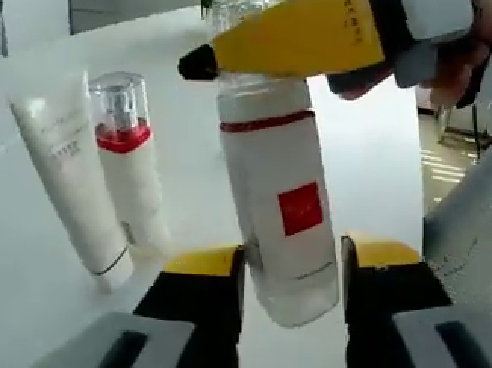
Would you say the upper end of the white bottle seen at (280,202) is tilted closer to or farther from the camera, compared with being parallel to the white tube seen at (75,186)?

Farther

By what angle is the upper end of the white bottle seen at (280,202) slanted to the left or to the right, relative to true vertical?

Left by 18 deg

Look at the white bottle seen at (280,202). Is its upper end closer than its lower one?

Yes

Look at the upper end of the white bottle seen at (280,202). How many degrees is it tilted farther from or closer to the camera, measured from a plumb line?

Farther by 19 deg

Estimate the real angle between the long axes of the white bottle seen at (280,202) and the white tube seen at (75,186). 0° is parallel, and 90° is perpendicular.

22 deg

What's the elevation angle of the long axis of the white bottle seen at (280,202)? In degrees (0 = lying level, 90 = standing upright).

65 deg

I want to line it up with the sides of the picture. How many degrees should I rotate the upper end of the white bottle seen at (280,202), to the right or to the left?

Turn it right by 12 deg

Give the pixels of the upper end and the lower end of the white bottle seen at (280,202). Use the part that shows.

(255,79) and (308,323)

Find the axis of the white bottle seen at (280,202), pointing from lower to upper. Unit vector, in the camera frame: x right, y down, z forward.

x=-0.21, y=-0.93, z=-0.30

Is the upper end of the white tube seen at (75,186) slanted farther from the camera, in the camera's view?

No

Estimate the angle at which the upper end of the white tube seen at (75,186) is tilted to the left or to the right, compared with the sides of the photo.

Left by 20 deg

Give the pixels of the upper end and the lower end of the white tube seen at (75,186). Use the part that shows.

(47,82) and (120,284)

